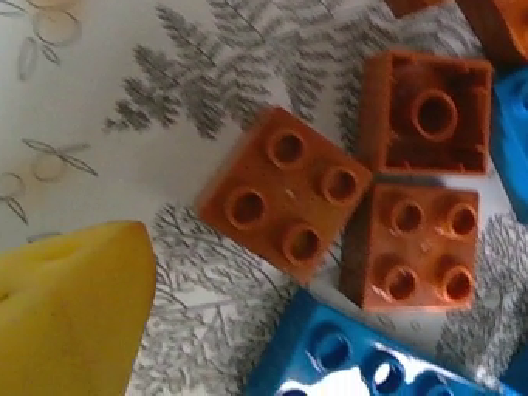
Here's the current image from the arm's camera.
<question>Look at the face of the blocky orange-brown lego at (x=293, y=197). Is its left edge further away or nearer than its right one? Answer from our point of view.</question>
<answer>Nearer.</answer>
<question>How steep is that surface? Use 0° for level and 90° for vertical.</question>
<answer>2°.</answer>
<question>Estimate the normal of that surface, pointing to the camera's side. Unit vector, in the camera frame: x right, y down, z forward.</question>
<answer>(0.24, 0.11, -0.97)</answer>
